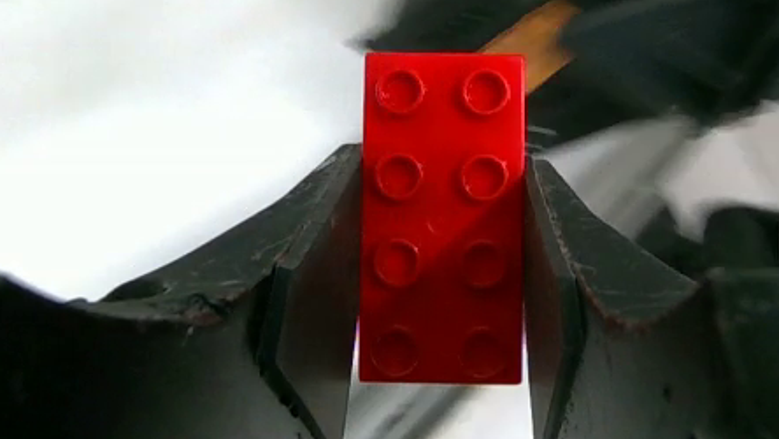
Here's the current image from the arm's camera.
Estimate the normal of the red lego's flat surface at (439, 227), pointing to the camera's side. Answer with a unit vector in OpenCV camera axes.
(-0.12, 0.04, -0.99)
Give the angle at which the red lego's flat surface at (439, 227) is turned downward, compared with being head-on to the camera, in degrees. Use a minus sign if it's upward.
3
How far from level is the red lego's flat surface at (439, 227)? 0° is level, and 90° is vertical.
42 degrees.
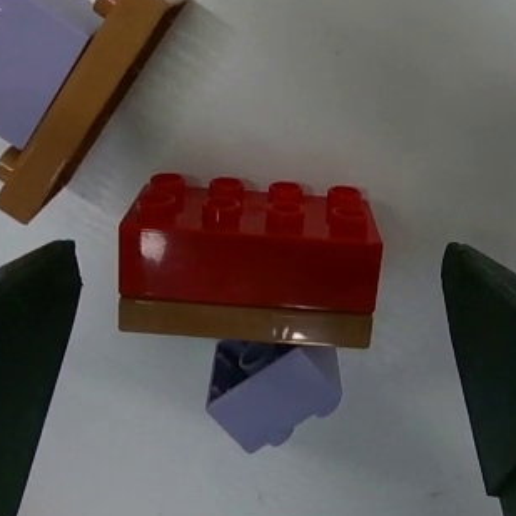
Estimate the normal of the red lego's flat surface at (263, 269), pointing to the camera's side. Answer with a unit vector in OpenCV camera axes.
(-0.04, 0.38, -0.93)
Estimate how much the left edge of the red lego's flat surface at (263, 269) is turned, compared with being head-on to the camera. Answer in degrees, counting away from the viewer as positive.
2
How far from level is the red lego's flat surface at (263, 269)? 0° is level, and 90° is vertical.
3 degrees.
